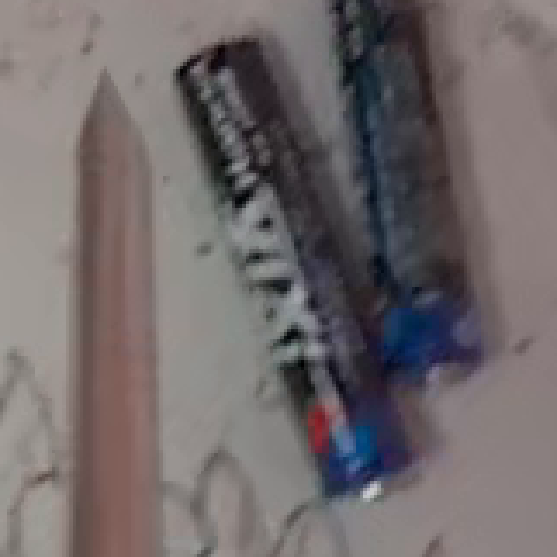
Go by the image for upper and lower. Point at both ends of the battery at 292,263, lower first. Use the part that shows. 370,494 and 218,44
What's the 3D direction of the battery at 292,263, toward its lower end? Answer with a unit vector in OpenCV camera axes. [0.34, 0.93, -0.15]
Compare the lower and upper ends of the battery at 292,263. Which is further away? the upper end
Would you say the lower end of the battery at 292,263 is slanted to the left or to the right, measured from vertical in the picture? to the right
